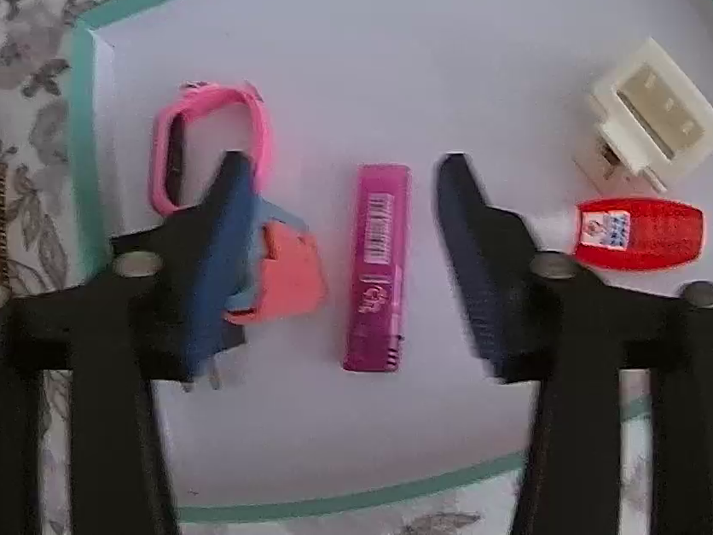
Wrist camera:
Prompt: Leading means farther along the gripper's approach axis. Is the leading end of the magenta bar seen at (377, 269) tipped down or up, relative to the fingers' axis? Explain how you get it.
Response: Ends: upper (384, 163); lower (369, 373)
Axis, lower to upper (right, down, forward): (0.07, -1.00, 0.03)
Fingers: (-0.03, -0.66, 0.75)
Result: up

